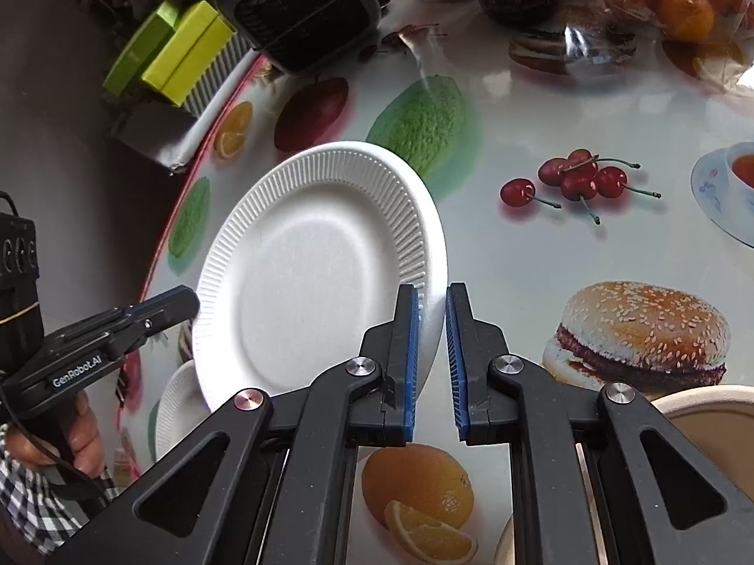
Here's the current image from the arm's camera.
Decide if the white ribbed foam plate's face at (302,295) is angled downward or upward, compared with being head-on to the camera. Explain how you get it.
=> Normal (right, down, forward): x=-0.54, y=-0.25, z=-0.81
Result: Upward.
